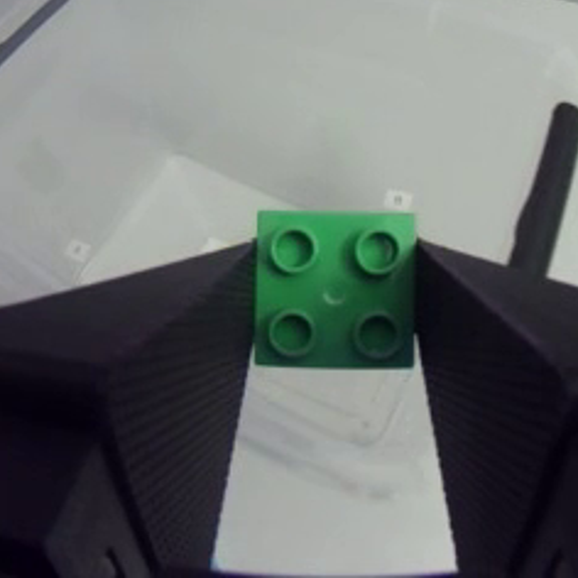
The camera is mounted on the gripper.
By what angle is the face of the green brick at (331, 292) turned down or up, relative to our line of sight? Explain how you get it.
Normal (right, down, forward): (-0.06, 0.08, -0.99)
Result: 5 deg down
